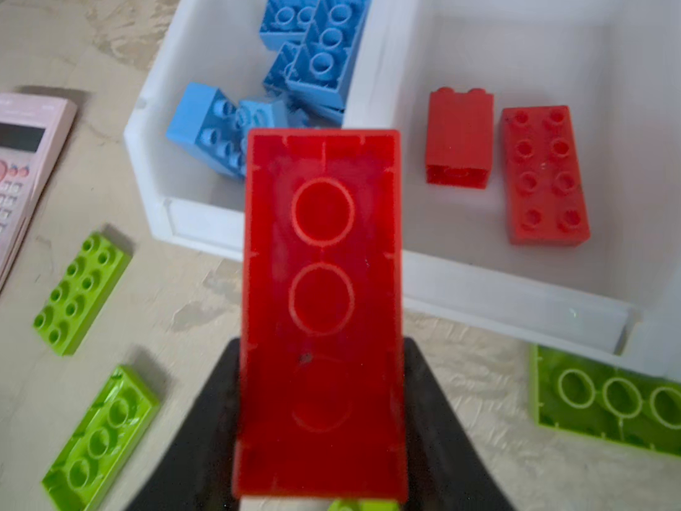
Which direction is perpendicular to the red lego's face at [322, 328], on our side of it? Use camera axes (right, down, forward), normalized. x=-0.04, y=0.09, z=-1.00
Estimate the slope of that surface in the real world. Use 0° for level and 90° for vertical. 18 deg
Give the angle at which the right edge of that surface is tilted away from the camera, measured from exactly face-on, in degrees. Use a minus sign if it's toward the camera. -5
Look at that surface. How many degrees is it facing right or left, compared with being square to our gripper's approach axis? left by 7 deg
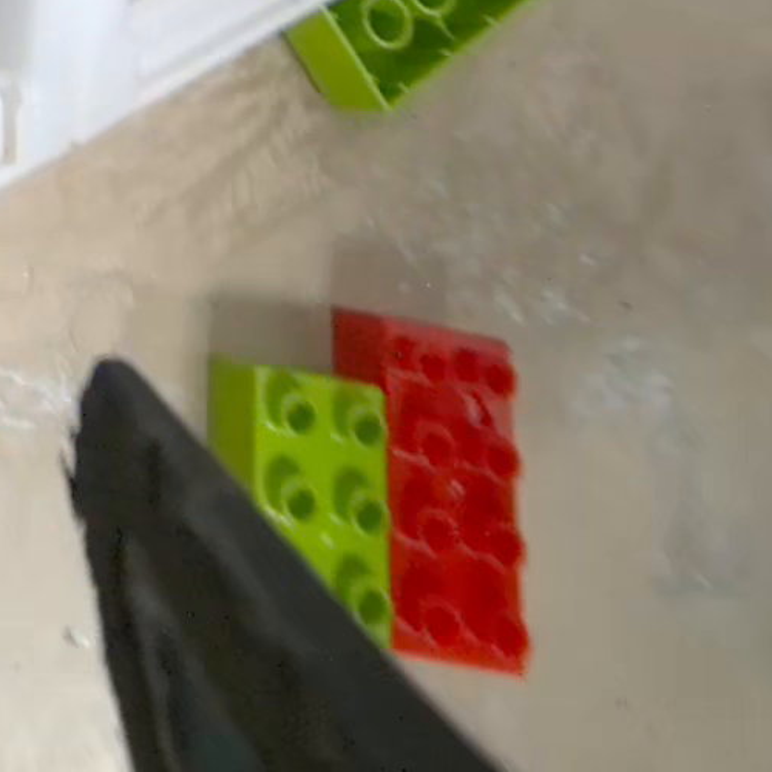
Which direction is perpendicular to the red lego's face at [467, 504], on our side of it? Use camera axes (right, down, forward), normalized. x=0.56, y=0.07, z=-0.83
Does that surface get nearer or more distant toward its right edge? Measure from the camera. more distant
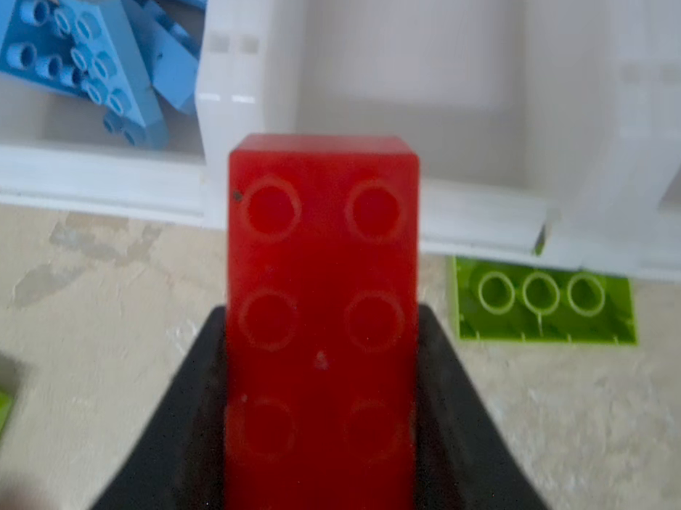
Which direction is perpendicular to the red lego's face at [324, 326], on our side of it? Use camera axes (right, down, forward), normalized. x=0.02, y=0.27, z=-0.96
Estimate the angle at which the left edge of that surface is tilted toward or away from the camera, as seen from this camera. 0 deg
